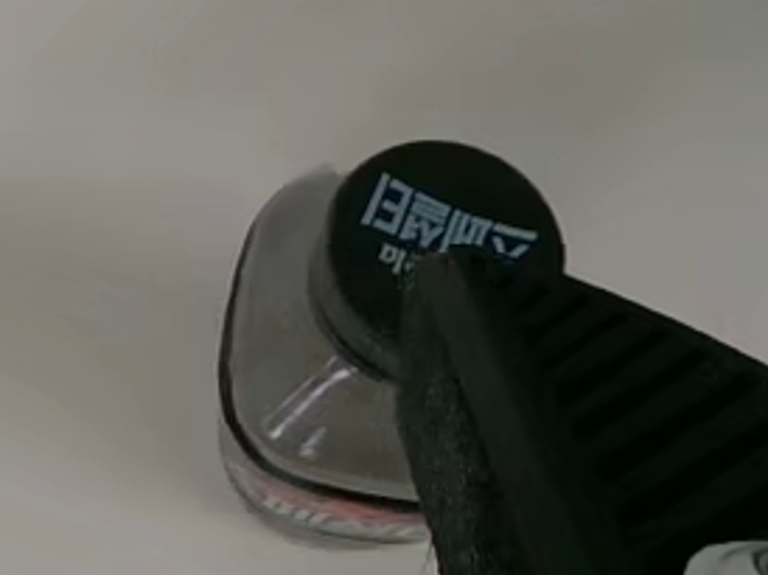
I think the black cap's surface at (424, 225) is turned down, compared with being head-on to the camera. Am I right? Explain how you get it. Normal (right, down, forward): (0.19, -0.26, -0.94)
Result: No
